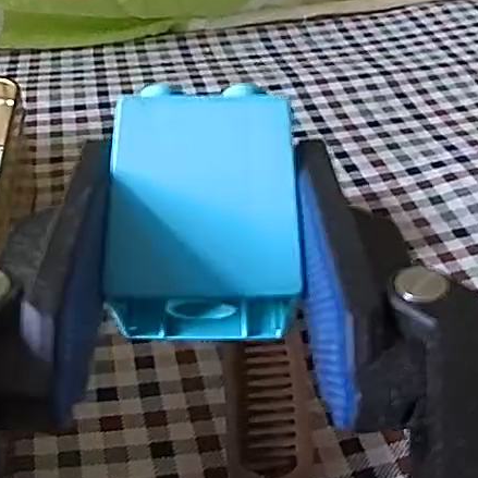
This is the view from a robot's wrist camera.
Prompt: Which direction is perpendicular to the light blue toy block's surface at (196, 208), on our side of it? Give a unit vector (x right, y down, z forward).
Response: x=0.05, y=-0.25, z=-0.97

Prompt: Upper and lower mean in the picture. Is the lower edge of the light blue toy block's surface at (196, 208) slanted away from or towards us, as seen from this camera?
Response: towards

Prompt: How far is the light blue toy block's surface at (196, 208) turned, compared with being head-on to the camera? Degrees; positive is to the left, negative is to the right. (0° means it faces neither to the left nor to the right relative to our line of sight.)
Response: 0

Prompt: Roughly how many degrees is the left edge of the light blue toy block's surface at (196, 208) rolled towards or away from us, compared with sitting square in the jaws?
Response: away by 1 degree

